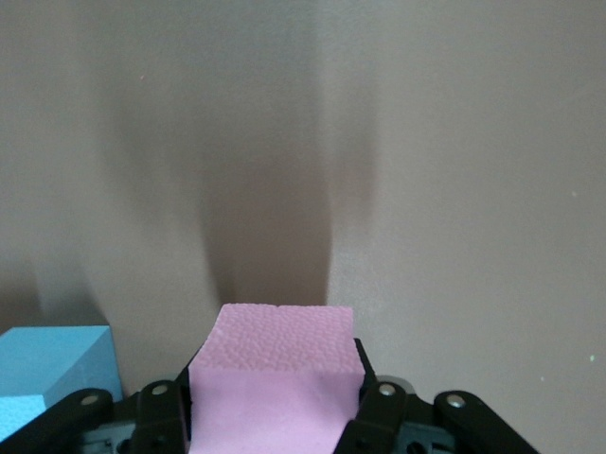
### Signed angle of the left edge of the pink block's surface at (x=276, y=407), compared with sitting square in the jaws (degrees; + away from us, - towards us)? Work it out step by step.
Normal (right, down, forward): [0.04, 0.13, -0.99]
Line between the fingertips: [1.00, -0.02, -0.01]
Result: -3

